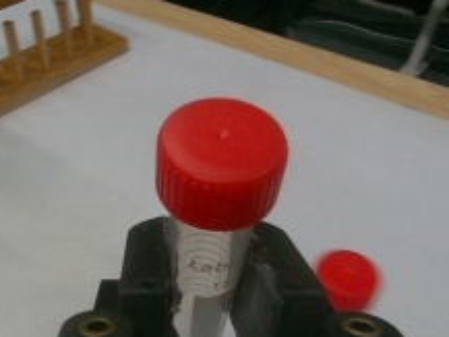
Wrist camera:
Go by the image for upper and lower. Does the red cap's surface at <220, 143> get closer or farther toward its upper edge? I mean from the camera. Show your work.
Normal (right, down, forward): (0.08, -0.64, -0.76)
Result: Farther
